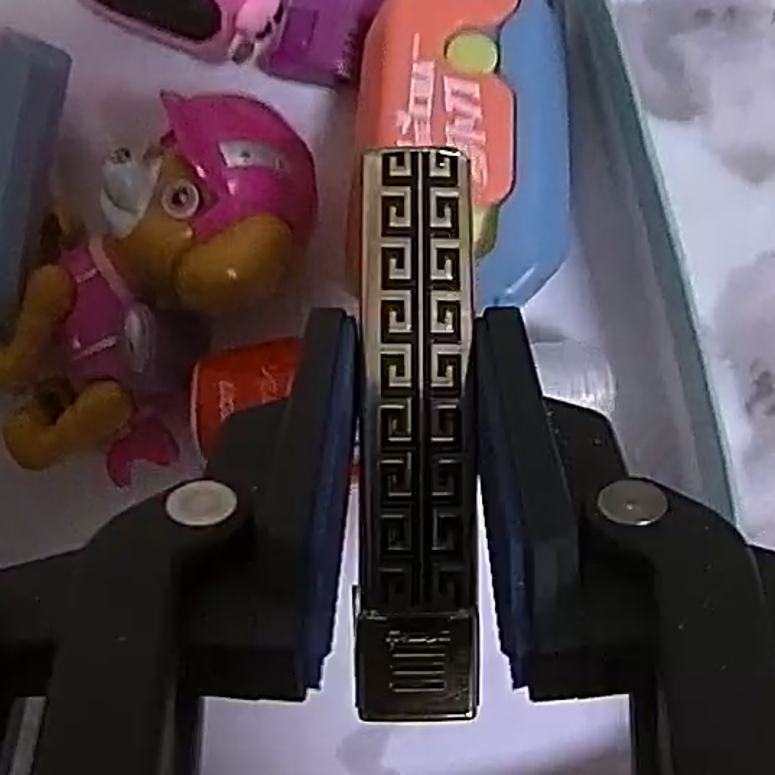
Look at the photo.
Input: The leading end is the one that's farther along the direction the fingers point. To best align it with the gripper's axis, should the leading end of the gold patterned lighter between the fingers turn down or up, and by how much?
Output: Turn it 50 deg down.
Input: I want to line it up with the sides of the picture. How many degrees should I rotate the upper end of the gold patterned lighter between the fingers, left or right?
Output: Turn it 1 deg right.
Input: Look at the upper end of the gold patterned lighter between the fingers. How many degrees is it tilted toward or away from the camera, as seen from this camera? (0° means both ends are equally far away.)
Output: 4 deg away from the camera.
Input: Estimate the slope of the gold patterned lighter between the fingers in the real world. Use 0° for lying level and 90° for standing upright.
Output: 0 deg.
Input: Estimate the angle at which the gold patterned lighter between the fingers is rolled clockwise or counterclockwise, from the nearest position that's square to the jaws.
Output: 1 deg counterclockwise.
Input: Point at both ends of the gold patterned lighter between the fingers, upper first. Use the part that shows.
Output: (411, 147) and (421, 722)
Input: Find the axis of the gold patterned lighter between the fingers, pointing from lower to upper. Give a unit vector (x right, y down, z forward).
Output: x=-0.01, y=-0.99, z=0.12
